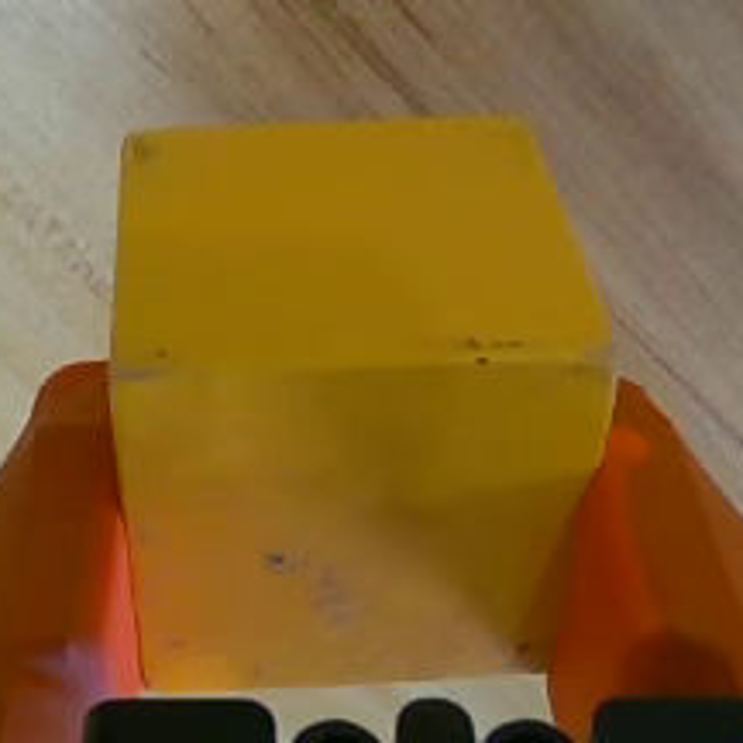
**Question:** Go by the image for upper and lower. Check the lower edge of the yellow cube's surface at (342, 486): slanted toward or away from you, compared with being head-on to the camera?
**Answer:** Away.

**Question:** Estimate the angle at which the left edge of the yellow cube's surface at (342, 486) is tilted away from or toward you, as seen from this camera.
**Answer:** Toward by 6°.

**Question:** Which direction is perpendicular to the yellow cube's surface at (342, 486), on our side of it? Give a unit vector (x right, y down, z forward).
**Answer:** (0.10, 0.65, -0.75)

